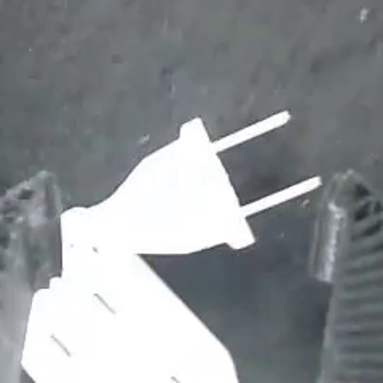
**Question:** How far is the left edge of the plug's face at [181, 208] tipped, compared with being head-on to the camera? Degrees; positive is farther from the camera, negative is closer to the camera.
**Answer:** -8

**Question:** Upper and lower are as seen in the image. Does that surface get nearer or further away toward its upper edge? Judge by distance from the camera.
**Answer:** Nearer.

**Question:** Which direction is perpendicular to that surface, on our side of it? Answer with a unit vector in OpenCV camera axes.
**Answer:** [0.15, 0.16, -0.98]

